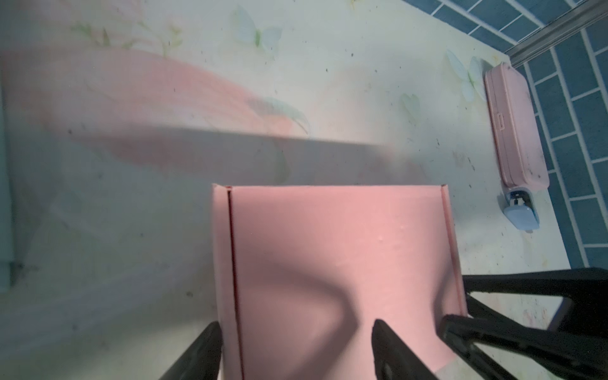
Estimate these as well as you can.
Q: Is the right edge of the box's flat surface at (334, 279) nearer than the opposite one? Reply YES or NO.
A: NO
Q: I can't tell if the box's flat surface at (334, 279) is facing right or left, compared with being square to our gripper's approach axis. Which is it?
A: right
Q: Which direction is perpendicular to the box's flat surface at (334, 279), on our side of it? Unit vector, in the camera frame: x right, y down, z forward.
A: [0.45, -0.19, -0.87]
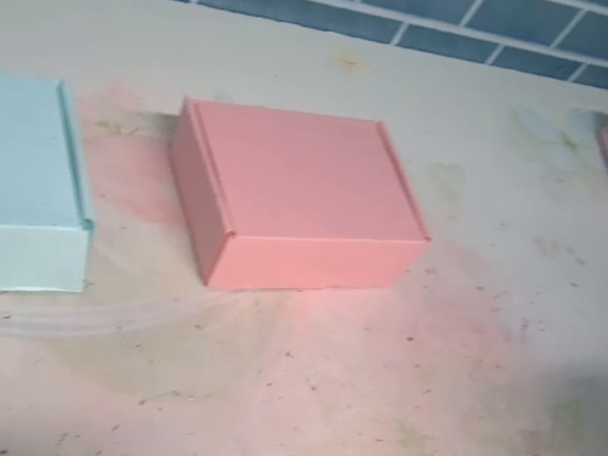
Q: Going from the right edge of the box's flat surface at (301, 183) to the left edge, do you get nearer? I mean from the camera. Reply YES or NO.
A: YES
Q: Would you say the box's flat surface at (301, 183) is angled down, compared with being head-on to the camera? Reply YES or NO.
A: NO
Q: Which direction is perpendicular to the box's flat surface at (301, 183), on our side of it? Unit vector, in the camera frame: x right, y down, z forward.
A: [0.45, -0.66, -0.60]
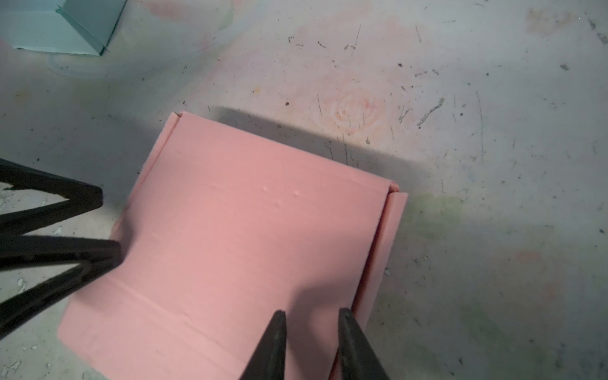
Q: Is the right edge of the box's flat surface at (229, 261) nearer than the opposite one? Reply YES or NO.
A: YES
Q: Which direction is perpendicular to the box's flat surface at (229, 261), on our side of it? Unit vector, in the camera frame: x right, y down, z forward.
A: [-0.18, -0.33, -0.93]
